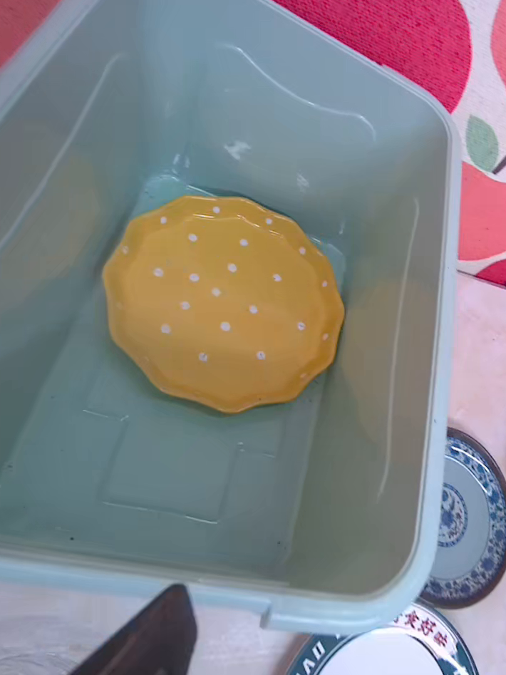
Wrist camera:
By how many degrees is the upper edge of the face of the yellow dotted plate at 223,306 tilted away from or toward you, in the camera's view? away by 26 degrees
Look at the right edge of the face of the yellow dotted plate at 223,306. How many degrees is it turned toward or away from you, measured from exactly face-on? away by 9 degrees
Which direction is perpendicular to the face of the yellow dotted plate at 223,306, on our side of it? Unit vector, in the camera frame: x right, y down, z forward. (0.19, -0.39, -0.90)
